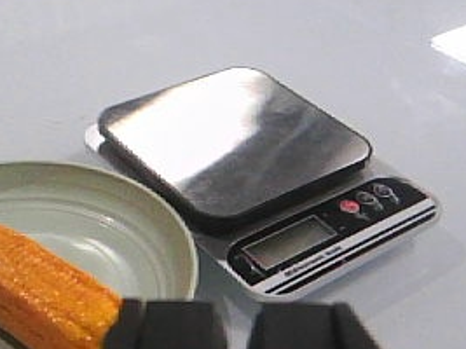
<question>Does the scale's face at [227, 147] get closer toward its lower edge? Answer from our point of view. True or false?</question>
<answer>True.</answer>
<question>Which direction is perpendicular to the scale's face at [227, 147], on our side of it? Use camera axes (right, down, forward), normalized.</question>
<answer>(0.05, -0.81, -0.58)</answer>
